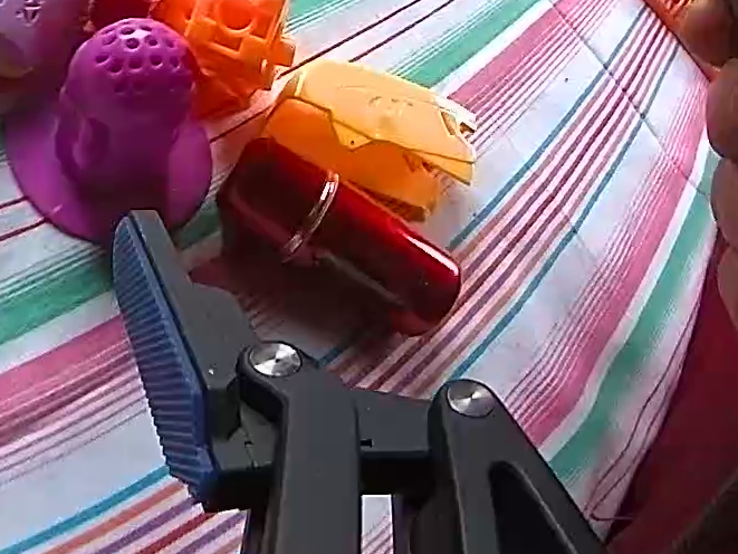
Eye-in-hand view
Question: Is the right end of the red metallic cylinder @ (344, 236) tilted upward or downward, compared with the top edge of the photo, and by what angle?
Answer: Down by 31 degrees.

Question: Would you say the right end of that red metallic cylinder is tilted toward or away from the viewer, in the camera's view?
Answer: Away.

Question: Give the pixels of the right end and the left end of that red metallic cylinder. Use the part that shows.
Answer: (454, 303) and (232, 169)

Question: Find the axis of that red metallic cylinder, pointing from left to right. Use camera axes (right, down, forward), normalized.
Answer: (0.82, 0.49, 0.30)

